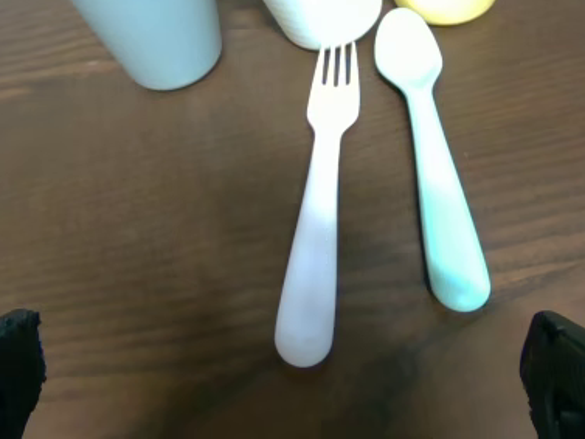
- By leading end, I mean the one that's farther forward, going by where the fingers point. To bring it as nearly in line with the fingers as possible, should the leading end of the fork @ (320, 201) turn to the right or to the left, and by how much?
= Turn it 11° left
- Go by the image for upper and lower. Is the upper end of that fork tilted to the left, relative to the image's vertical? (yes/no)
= No
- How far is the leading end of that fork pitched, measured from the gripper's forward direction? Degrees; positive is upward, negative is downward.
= 28
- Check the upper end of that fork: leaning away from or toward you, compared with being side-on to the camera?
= Away
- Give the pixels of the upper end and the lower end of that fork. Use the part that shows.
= (343, 41) and (297, 366)
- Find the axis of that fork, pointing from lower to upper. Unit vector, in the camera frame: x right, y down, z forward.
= (0.15, -0.86, 0.49)
